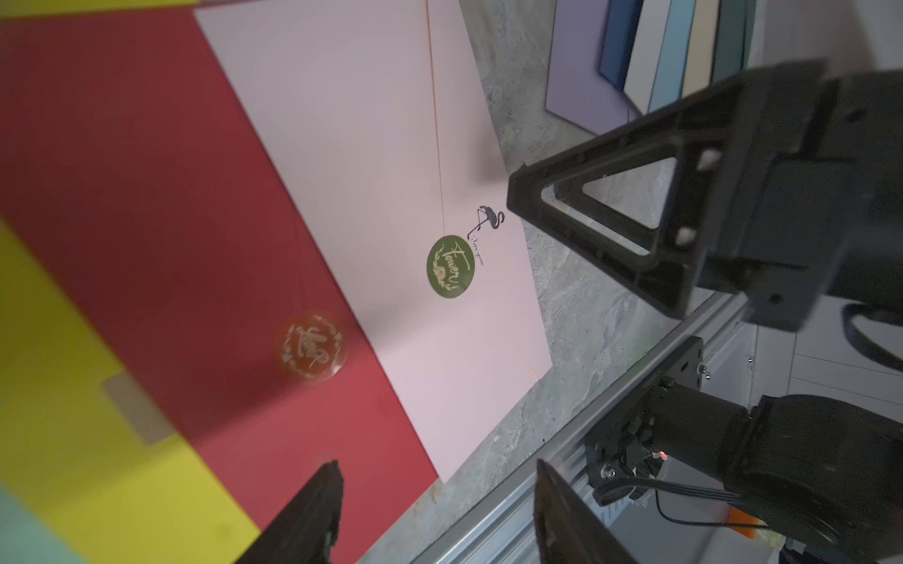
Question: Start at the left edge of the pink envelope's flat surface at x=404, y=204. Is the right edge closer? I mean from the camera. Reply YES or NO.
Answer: NO

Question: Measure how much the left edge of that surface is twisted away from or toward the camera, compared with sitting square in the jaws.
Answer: toward the camera by 32 degrees

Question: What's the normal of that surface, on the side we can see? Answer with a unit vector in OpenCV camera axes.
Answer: [0.56, 0.15, -0.81]

